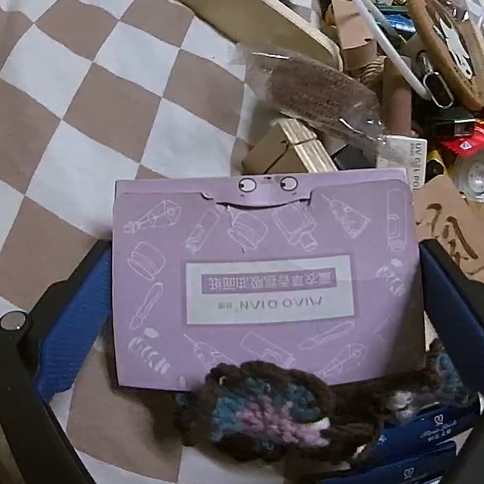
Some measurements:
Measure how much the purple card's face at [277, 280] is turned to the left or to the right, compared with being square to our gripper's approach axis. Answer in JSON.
{"direction": "left", "degrees": 1}
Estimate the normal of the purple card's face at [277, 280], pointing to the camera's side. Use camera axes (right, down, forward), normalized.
[-0.05, -0.13, -0.99]
